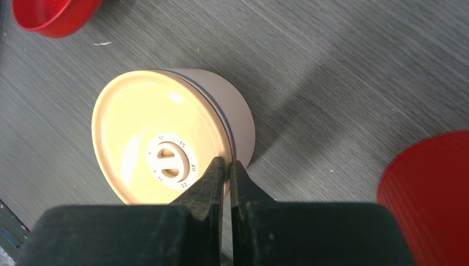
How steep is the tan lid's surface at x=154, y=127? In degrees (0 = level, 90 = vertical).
1 degree

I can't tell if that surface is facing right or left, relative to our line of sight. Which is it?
left

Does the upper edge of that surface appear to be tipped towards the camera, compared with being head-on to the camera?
yes

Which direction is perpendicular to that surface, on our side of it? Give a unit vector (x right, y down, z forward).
(-0.34, 0.28, -0.90)

